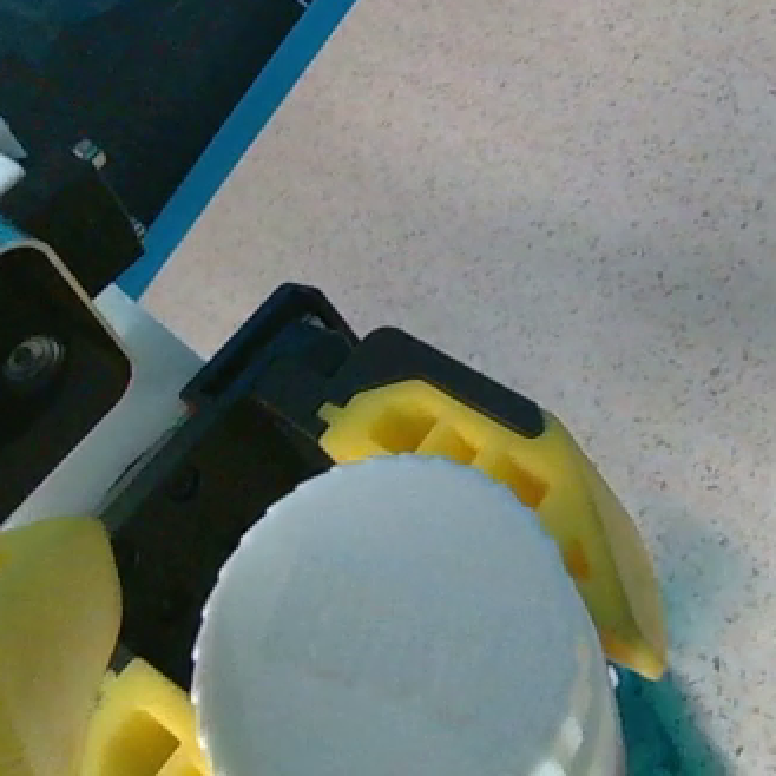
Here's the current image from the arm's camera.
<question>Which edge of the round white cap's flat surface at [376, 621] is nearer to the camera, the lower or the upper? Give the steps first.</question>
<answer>Normal (right, down, forward): x=-0.21, y=-0.45, z=-0.87
Result: The lower edge</answer>
